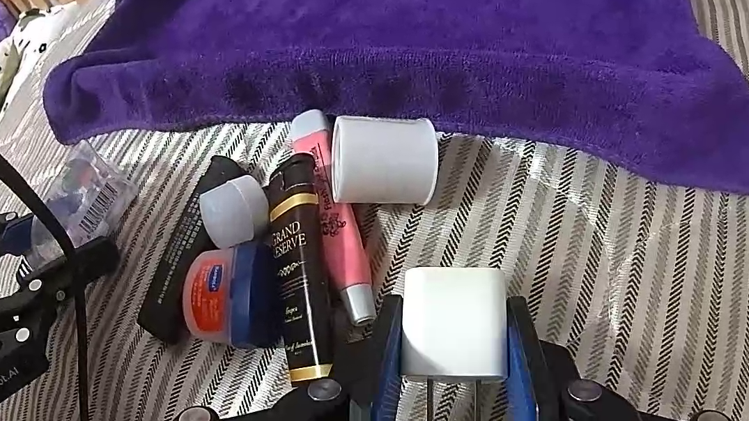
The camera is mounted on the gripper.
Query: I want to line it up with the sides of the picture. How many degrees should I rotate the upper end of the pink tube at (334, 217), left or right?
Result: turn it 15° right
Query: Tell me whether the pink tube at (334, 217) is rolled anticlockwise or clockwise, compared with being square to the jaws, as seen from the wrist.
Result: anticlockwise
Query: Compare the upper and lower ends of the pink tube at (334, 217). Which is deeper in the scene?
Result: upper
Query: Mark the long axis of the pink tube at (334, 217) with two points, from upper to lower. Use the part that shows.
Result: (307, 111) and (366, 323)
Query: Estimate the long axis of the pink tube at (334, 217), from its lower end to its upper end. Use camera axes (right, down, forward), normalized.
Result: (-0.28, -0.84, 0.47)
